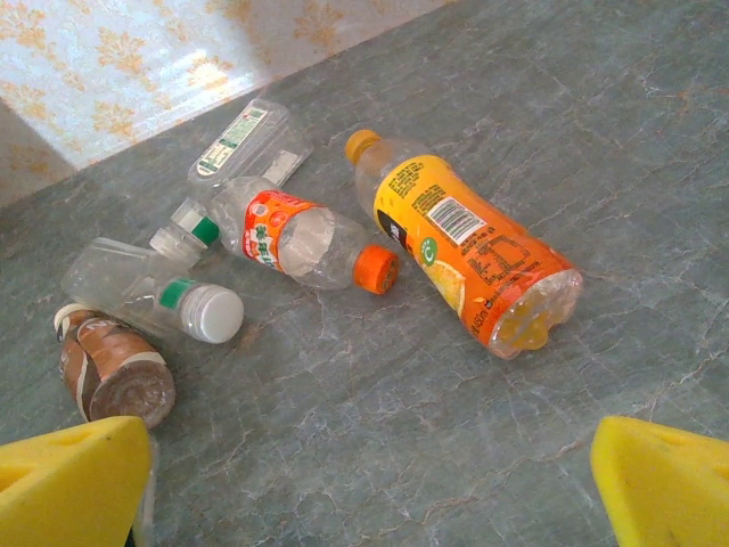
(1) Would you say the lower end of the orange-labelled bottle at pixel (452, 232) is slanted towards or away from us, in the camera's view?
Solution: Towards.
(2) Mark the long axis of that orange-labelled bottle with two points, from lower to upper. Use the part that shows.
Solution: (554, 336) and (354, 132)
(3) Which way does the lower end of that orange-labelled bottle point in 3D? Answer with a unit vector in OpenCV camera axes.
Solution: x=0.43, y=0.63, z=-0.64
